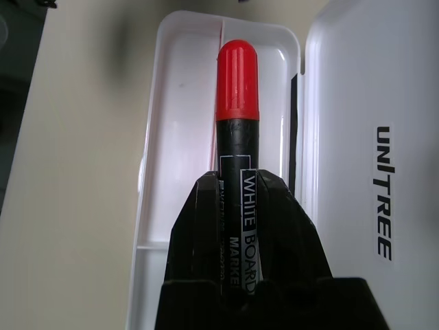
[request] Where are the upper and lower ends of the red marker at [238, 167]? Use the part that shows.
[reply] [236, 40] and [239, 295]
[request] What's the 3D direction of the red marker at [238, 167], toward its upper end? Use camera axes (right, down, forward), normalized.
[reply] x=0.00, y=-0.99, z=0.11
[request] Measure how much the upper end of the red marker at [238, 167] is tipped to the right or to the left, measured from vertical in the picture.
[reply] Left by 1 deg.
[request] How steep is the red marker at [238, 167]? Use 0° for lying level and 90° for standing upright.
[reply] 2 deg.
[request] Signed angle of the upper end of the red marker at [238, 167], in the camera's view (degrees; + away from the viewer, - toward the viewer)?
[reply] 7
